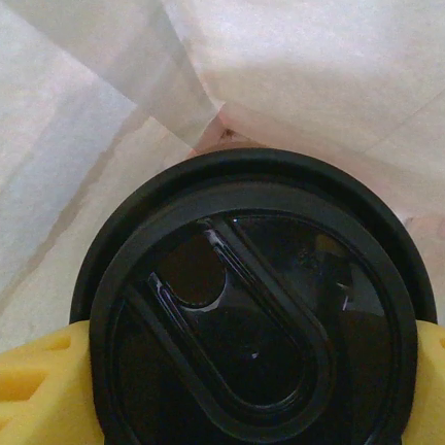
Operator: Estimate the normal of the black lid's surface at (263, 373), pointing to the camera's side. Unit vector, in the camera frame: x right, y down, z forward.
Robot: (-0.07, 0.01, -1.00)
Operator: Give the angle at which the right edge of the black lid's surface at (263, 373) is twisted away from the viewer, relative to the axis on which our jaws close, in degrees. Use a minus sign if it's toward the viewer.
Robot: 1
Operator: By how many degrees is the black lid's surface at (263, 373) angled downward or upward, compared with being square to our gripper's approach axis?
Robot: up by 28°
